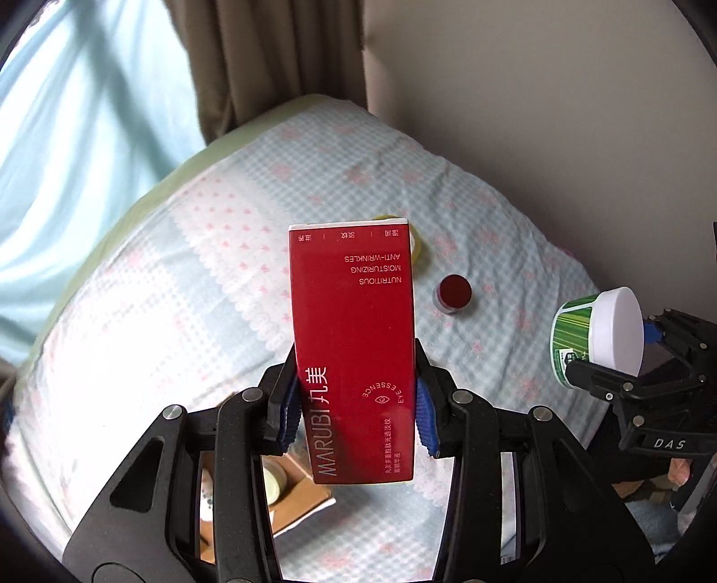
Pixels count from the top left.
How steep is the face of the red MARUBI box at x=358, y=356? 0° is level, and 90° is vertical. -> 23°
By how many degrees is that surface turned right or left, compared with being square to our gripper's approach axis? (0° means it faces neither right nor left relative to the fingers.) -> Left by 1°
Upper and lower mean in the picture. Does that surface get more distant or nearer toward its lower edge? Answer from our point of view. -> More distant
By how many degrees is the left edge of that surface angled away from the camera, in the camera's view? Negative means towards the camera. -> 0
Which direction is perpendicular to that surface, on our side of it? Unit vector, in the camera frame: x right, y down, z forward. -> x=0.00, y=0.08, z=-1.00
